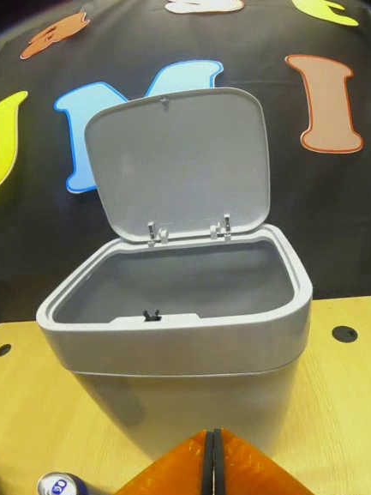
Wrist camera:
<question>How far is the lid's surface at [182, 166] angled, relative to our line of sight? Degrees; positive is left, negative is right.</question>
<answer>10</answer>
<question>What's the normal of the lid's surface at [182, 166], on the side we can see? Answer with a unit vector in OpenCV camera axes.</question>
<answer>x=-0.15, y=0.42, z=-0.89</answer>
